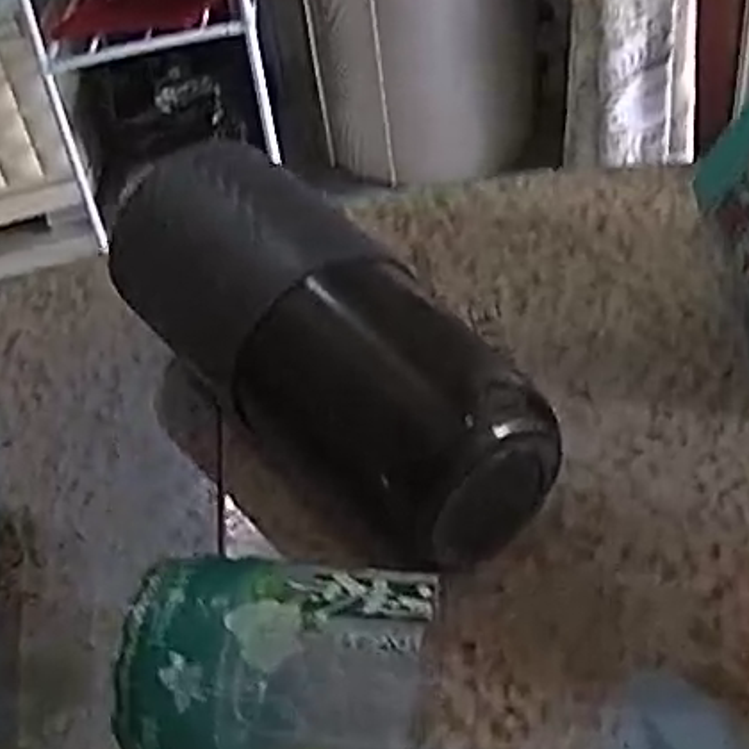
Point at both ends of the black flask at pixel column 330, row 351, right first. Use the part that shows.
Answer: column 518, row 531 and column 139, row 178
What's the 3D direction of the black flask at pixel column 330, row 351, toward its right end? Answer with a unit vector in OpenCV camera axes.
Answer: x=0.62, y=0.59, z=-0.51
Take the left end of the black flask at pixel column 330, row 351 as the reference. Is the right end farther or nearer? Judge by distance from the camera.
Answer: Nearer
